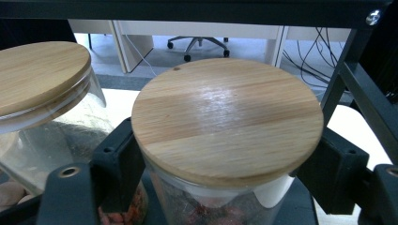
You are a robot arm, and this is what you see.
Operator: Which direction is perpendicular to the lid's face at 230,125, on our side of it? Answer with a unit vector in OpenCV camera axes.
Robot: (-0.03, -0.75, -0.67)
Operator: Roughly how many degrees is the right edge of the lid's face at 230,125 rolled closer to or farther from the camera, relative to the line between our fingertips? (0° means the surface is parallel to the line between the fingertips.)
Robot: 2° closer to the camera.
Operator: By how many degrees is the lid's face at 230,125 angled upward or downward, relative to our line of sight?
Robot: 45° upward.
